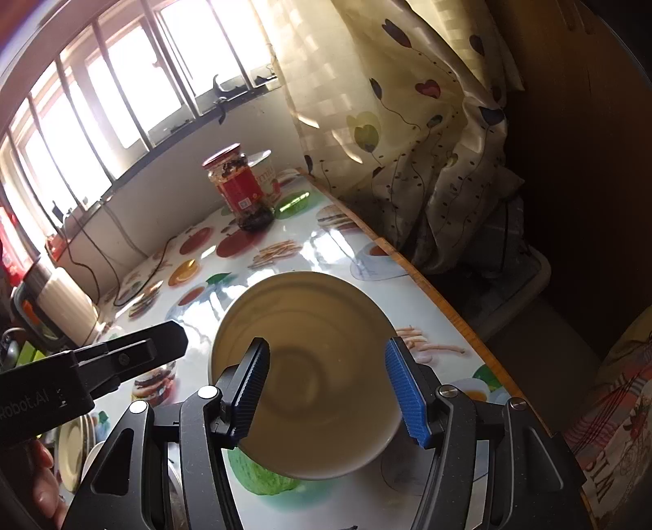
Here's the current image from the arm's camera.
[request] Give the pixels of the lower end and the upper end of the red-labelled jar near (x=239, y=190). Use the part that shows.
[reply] (x=262, y=228) and (x=218, y=152)
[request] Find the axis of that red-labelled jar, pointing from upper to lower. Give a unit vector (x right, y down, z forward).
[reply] [0.35, 0.72, 0.60]
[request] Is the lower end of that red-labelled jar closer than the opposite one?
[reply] No.
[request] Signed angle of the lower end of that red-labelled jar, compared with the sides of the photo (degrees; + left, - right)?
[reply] -30
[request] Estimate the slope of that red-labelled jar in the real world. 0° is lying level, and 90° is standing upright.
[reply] 88°.
